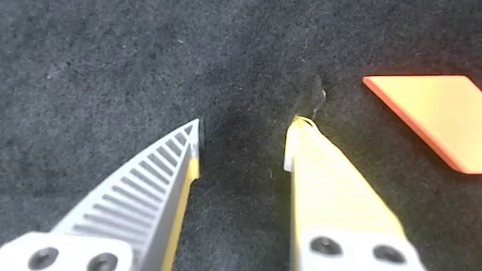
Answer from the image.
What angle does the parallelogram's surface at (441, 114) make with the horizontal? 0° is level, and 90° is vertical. 4 deg
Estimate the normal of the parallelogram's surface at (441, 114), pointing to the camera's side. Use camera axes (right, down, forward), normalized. (0.01, 0.13, -0.99)
